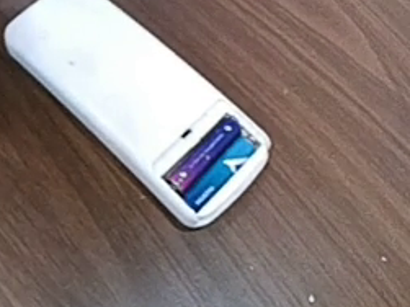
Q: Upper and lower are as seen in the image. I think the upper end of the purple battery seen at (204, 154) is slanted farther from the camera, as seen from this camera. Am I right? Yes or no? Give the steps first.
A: Ends: upper (236, 121); lower (172, 187)
Axis, lower to upper (right, down, forward): [0.65, -0.63, 0.43]
Result: yes
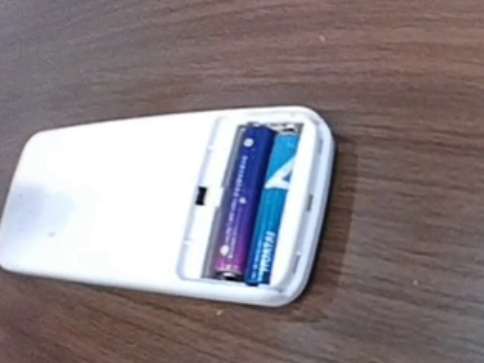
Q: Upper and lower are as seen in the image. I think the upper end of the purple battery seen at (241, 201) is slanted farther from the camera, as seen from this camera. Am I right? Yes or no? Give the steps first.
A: Ends: upper (259, 125); lower (226, 278)
Axis, lower to upper (right, down, forward): [0.20, -0.93, 0.30]
Result: yes
